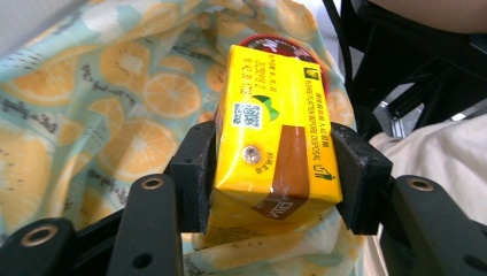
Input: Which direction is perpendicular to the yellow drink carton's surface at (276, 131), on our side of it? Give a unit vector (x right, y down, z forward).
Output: x=0.22, y=-0.51, z=-0.83
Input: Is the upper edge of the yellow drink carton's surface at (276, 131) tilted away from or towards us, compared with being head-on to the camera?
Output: away
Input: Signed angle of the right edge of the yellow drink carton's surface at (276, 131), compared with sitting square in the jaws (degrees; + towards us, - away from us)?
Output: -13
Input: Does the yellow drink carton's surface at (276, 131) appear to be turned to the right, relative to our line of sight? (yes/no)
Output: yes
